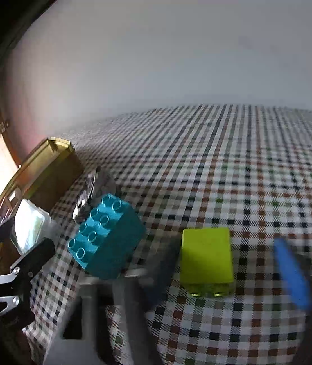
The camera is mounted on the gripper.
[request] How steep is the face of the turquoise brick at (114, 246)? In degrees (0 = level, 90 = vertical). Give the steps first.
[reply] Normal (right, down, forward): (0.74, 0.24, -0.63)
Up: (-0.28, -0.72, -0.64)
Result: 89 degrees
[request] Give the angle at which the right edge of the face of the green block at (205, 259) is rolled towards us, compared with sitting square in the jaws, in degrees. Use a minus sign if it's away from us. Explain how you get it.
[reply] Normal (right, down, forward): (-0.27, -0.72, -0.64)
Line between the fingertips: (0.92, -0.01, -0.40)
Result: -1
